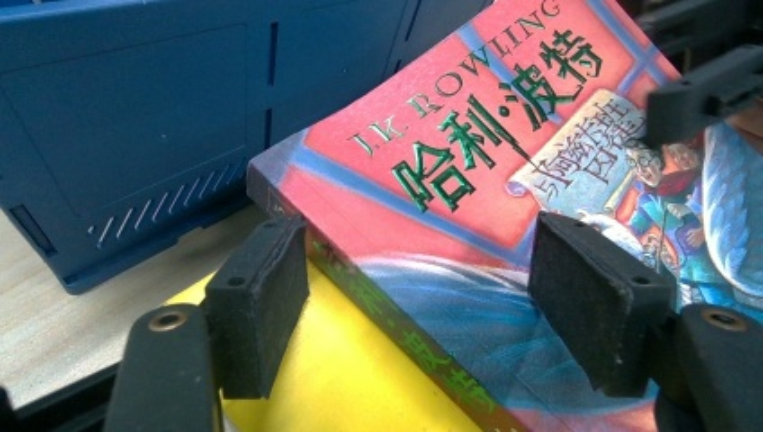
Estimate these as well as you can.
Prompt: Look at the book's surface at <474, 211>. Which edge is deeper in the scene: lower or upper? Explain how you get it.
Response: Normal (right, down, forward): [0.24, -0.42, -0.87]
Result: upper

